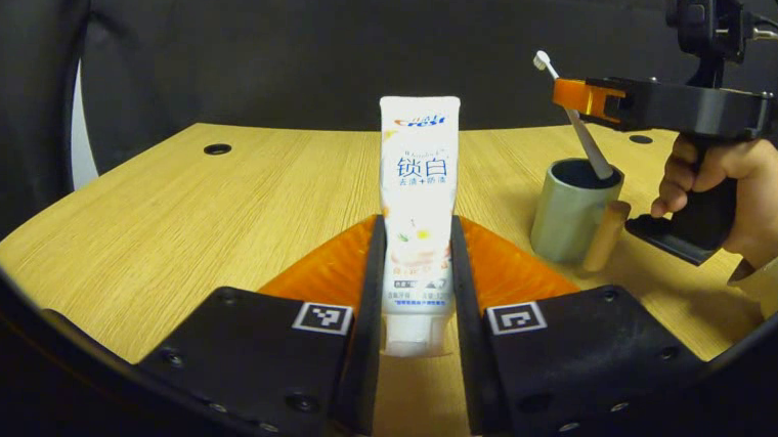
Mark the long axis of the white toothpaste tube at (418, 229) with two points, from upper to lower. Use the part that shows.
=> (419, 96) and (417, 356)
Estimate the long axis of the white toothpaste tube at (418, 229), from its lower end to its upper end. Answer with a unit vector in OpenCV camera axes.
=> (0.03, -1.00, 0.03)
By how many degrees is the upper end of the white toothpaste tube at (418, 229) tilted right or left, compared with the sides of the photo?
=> 0 deg.
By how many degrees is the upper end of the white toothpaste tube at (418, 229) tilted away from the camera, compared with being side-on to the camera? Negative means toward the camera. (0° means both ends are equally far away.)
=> 0
